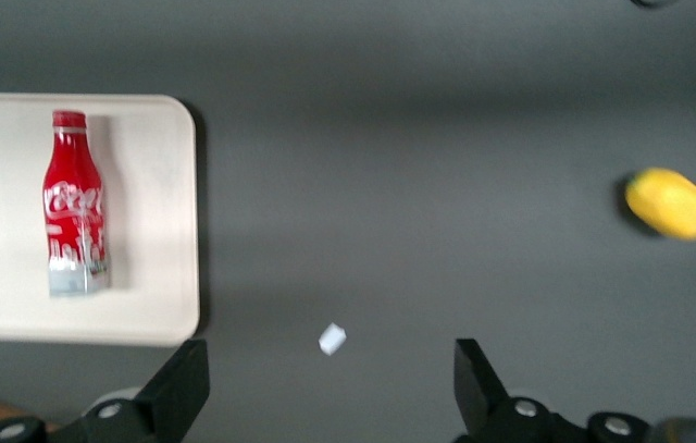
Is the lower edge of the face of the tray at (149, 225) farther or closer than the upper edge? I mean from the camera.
farther

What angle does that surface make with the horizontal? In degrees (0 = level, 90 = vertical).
1°

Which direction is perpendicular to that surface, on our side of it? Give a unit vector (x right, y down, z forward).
x=-0.04, y=0.13, z=-0.99

